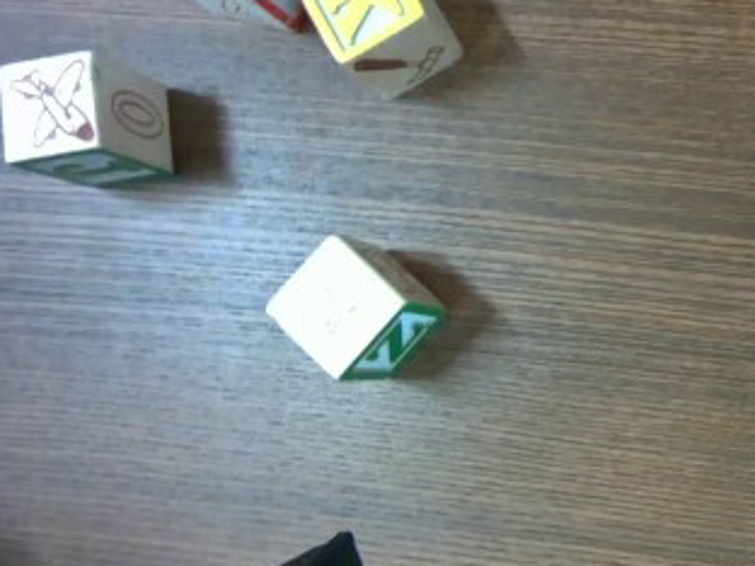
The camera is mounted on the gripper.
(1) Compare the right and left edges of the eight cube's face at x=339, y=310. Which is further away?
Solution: the left edge
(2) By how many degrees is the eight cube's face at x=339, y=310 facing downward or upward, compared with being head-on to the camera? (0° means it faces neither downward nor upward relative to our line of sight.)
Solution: upward by 6 deg
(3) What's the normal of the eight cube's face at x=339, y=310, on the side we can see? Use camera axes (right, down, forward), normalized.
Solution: x=-0.48, y=-0.11, z=-0.87
